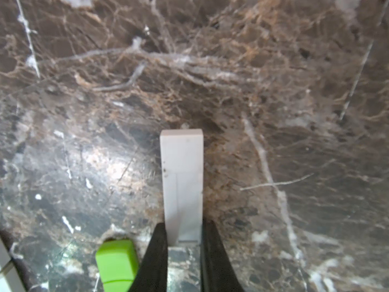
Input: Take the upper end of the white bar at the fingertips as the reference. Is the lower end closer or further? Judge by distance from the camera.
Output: Further
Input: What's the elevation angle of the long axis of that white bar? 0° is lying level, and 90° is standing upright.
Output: 1°
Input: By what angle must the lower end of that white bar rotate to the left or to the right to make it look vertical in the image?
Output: Turn it 1° left
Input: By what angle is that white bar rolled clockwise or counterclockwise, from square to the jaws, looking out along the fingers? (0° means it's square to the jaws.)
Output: 1° CCW
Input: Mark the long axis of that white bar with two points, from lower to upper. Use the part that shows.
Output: 183,245 and 181,129
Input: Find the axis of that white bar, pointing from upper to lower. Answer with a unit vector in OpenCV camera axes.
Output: [0.00, 0.94, 0.34]
